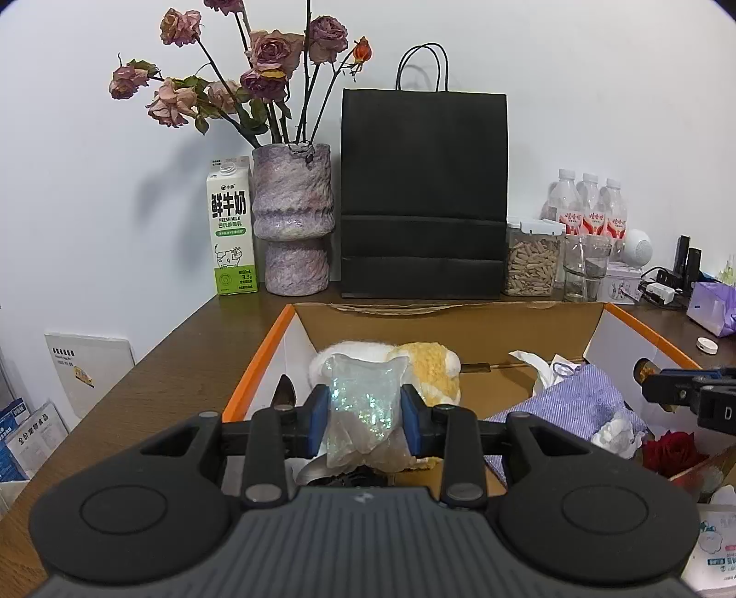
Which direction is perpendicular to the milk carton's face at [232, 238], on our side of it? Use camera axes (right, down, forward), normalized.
[0.21, 0.31, -0.93]

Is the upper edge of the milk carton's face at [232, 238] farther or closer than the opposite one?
Closer.

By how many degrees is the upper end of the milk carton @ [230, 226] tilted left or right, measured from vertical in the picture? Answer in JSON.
{"direction": "left", "degrees": 4}

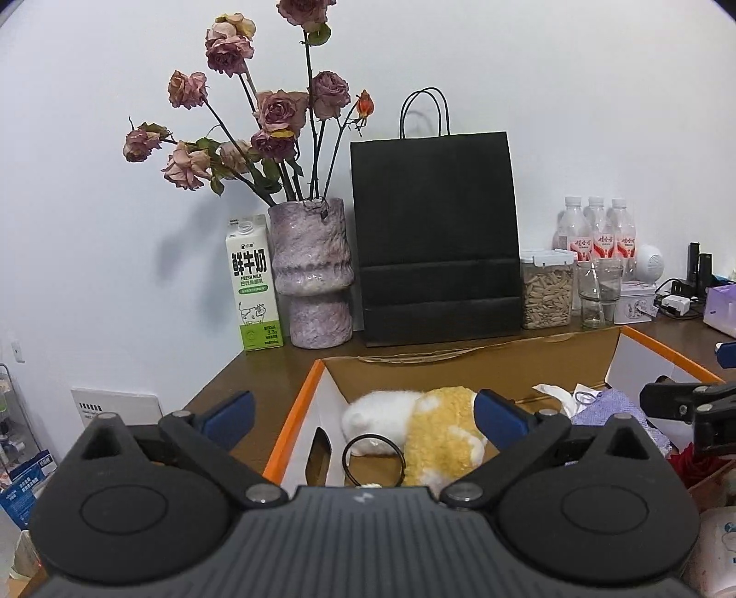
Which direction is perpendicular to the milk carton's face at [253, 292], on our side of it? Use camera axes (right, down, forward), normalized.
[0.17, 0.17, -0.97]

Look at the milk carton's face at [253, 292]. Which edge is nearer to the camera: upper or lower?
Upper.

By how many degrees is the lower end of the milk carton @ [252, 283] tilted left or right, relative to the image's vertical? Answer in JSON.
{"direction": "right", "degrees": 8}

